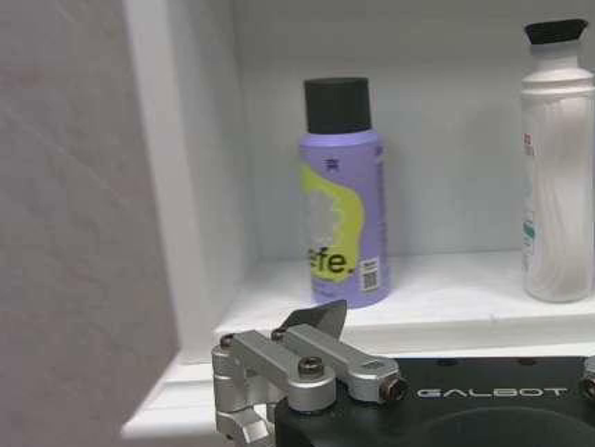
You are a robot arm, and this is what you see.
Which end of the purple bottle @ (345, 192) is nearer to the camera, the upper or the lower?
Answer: the upper end
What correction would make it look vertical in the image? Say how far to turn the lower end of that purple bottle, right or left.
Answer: turn it left by 4 degrees
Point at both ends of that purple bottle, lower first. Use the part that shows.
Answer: (354, 307) and (336, 78)
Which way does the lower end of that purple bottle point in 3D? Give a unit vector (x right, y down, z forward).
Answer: (0.10, 0.97, 0.23)
